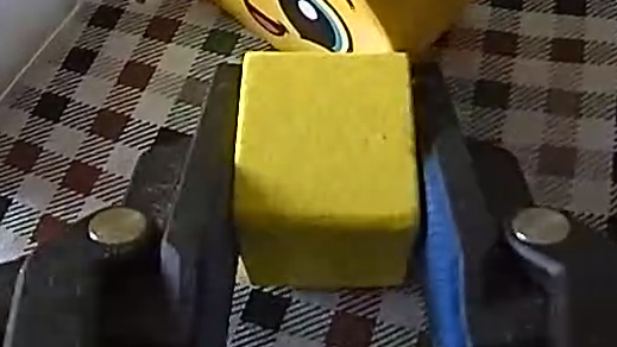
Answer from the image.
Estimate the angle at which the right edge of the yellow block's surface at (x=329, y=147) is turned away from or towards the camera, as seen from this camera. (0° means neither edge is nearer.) 2 degrees towards
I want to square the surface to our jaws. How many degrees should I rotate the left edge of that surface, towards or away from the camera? turn it 2 degrees towards the camera
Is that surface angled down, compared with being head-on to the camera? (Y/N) N
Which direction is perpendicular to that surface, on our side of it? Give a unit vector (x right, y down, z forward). x=-0.05, y=-0.39, z=-0.92
